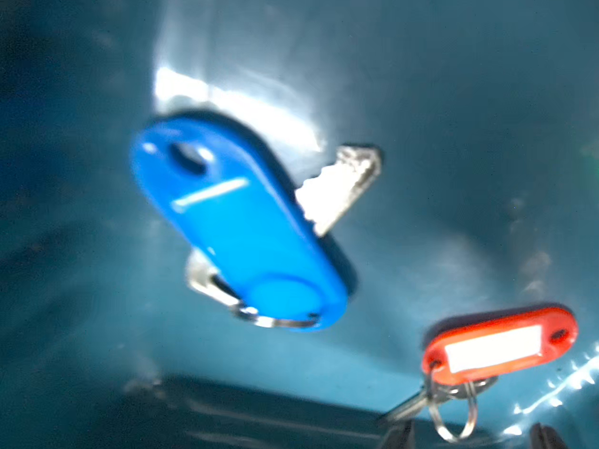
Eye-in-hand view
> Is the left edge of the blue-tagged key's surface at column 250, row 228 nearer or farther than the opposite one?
Farther.
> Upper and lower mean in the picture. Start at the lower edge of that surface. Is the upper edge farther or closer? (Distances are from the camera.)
Closer.
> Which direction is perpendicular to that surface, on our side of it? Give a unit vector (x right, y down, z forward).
[-0.24, 0.54, -0.81]
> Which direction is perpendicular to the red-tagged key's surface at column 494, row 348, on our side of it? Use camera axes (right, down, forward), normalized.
[-0.25, 0.47, -0.85]
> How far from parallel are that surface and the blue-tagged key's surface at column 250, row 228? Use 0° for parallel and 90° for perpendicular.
4 degrees.
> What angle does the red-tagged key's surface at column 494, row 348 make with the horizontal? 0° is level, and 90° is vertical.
6 degrees.
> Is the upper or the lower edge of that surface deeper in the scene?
Lower.
